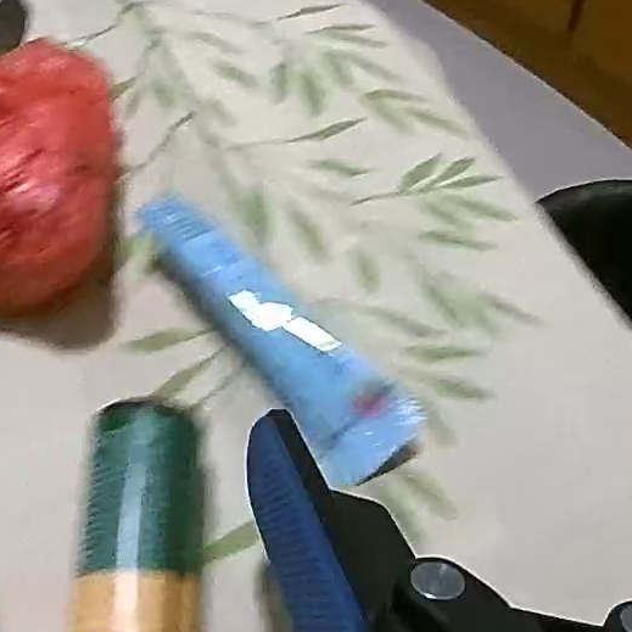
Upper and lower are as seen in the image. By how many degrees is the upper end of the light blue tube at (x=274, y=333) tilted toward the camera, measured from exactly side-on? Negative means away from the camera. -21
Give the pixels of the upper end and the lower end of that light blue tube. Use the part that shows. (x=147, y=202) and (x=397, y=465)
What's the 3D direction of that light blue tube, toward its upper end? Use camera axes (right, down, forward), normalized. [-0.67, -0.67, 0.31]
